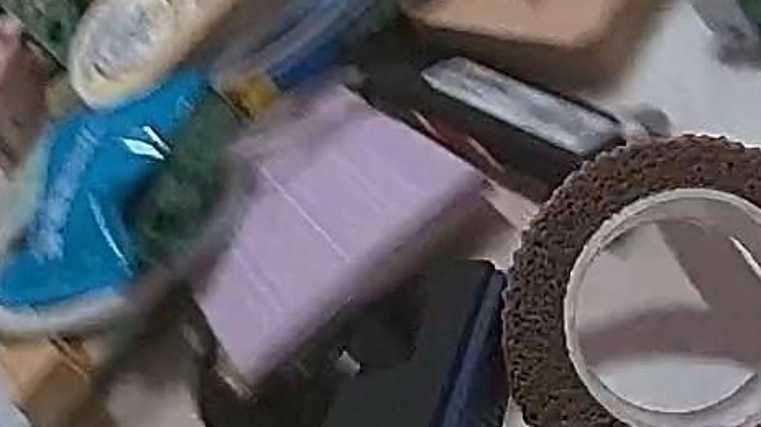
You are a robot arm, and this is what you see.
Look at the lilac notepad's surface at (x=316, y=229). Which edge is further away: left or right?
The left edge.
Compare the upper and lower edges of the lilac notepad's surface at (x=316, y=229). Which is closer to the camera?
The lower edge.
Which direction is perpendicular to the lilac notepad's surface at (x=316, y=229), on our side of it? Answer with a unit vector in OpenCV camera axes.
x=-0.52, y=-0.71, z=-0.48
